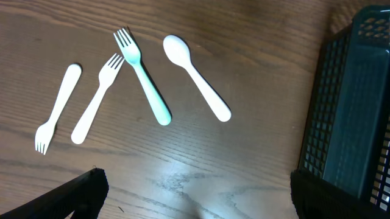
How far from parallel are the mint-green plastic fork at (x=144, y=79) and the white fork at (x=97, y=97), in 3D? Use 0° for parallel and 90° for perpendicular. 55 degrees
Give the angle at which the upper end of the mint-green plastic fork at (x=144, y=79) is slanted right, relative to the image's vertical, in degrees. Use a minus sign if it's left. -27
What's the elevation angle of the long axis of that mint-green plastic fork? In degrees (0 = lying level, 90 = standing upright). 0 degrees
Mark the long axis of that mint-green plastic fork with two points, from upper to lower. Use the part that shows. (x=119, y=29) and (x=167, y=124)
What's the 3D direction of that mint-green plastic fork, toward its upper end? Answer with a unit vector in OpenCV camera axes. (-0.44, -0.90, -0.04)
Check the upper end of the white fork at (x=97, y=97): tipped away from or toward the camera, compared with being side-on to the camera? toward the camera
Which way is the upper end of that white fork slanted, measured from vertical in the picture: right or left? right
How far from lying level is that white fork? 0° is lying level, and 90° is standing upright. 1 degree
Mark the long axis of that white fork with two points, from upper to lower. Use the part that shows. (x=118, y=54) and (x=75, y=143)
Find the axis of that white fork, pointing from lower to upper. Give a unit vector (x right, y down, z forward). (0.48, -0.87, -0.10)
